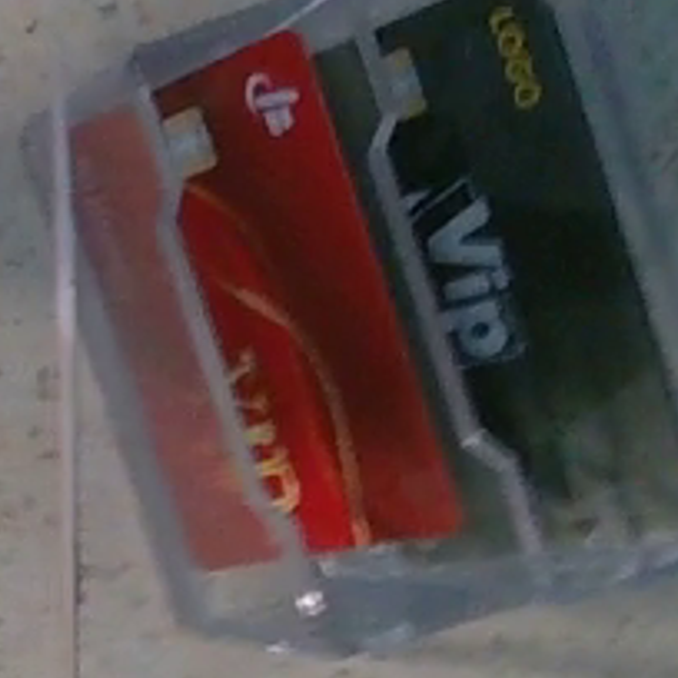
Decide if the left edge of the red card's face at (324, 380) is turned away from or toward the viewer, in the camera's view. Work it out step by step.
Normal (right, down, forward): x=-0.37, y=0.21, z=-0.90
Result: Away
